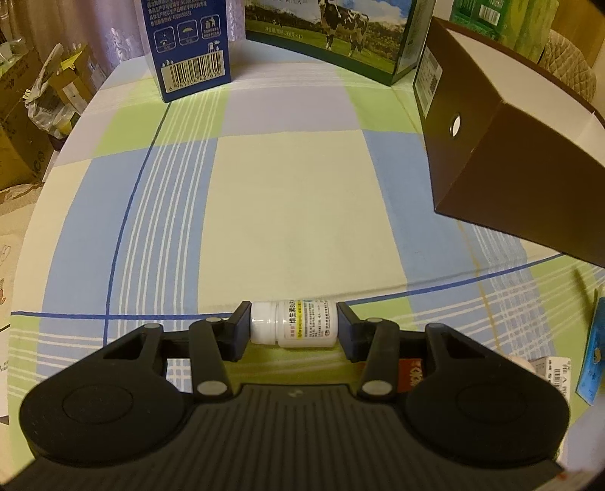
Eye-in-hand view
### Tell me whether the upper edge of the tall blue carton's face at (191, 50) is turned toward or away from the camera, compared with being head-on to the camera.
Toward

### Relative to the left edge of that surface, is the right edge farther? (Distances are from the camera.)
Yes

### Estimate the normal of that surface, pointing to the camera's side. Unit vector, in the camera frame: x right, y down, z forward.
[0.51, 0.77, -0.39]

